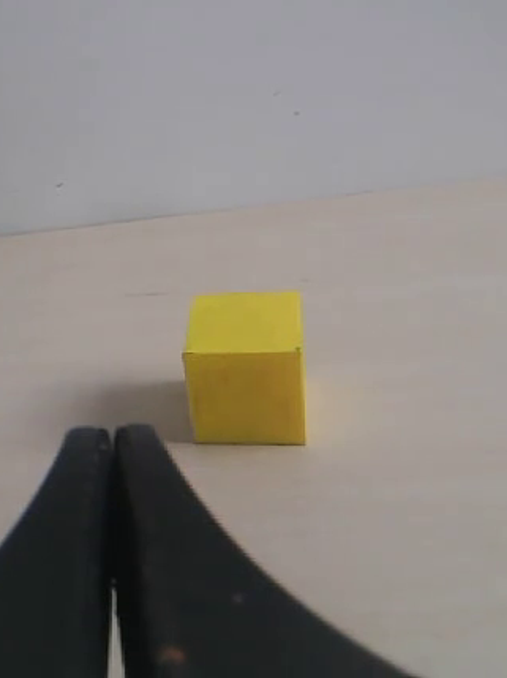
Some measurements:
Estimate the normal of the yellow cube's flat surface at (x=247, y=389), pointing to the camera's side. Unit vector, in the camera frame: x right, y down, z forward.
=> [-0.02, 0.56, -0.83]
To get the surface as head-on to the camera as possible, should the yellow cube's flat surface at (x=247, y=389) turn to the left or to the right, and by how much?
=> Turn it 3 deg right.
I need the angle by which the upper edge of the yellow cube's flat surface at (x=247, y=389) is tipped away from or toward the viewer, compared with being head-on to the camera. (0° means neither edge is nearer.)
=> 38 deg toward.
